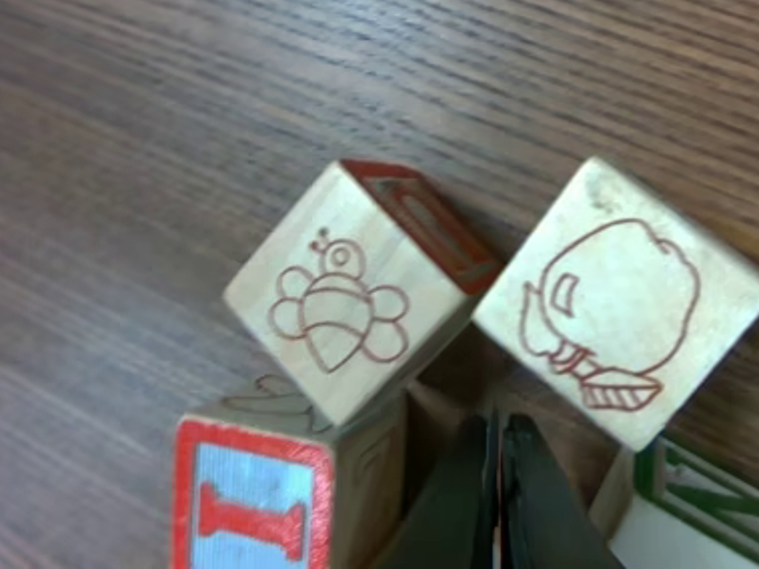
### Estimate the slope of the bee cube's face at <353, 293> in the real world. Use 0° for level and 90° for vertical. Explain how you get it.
Normal (right, down, forward): x=-0.42, y=0.15, z=-0.90
Up: x=-0.42, y=0.15, z=-0.89
Result: 1°.

